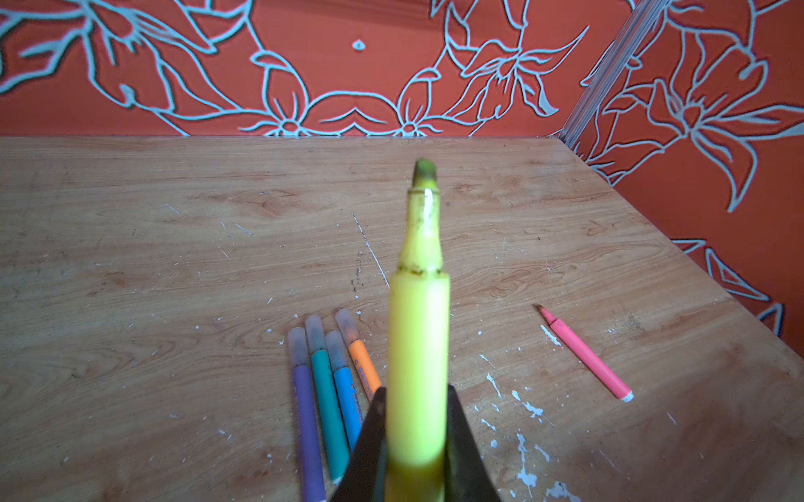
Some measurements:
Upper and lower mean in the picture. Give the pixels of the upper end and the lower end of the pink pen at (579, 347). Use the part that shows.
(536, 304) and (631, 400)
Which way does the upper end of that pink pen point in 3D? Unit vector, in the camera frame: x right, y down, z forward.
(-0.58, -0.67, 0.46)
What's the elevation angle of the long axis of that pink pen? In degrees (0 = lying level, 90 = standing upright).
1°
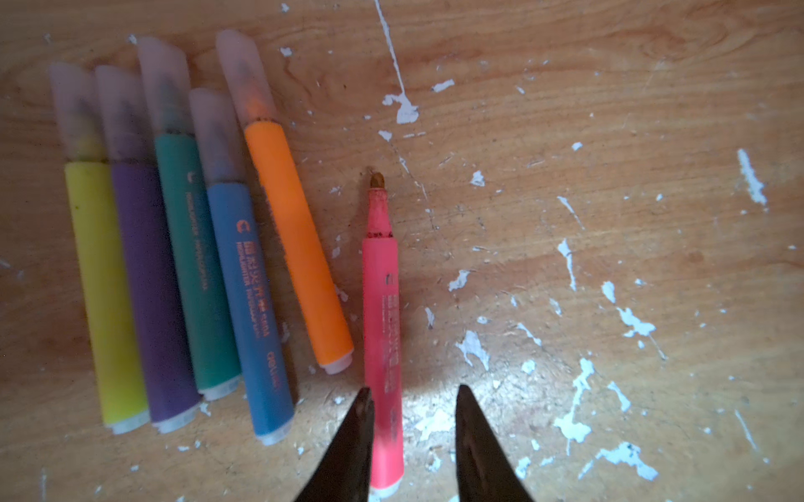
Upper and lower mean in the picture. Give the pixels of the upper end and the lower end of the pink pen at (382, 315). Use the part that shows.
(376, 172) and (390, 496)
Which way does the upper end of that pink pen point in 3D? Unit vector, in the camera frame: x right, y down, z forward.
(-0.05, -1.00, 0.08)
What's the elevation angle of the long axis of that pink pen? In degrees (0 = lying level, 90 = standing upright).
6°
